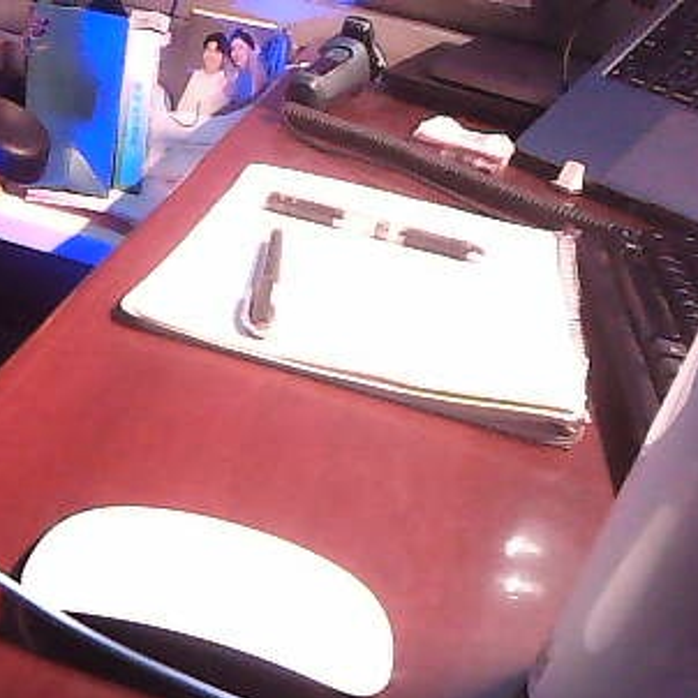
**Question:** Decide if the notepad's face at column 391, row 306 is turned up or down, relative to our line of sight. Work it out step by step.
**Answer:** Normal (right, down, forward): [0.24, -0.89, -0.39]
Result: up

